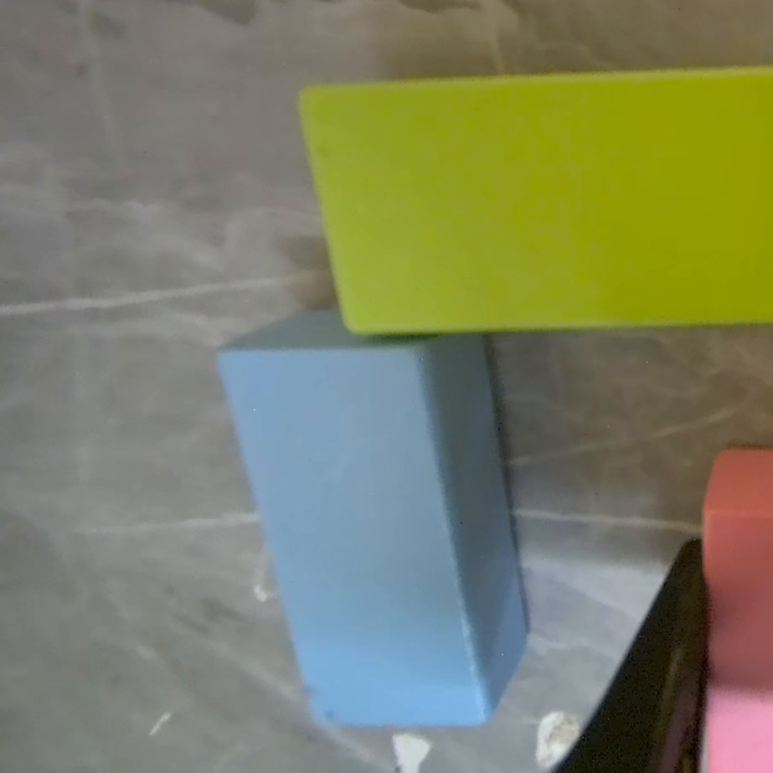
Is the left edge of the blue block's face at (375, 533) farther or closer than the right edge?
Farther.
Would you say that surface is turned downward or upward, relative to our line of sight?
Down.
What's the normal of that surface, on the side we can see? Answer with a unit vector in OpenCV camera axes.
[-0.56, 0.41, -0.73]
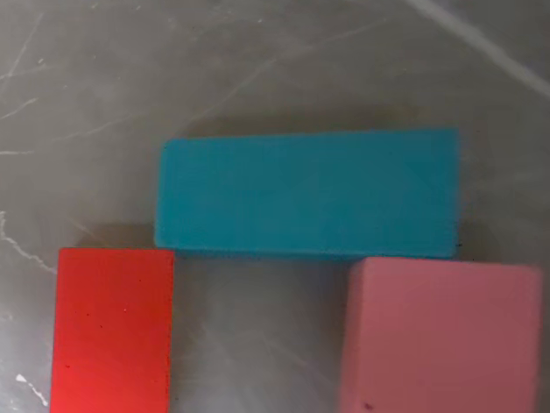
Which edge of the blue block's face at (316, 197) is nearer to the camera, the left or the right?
Left.
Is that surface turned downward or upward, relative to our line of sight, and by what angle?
13° up.
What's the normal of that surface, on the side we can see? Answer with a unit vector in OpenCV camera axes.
[0.16, -0.21, -0.96]
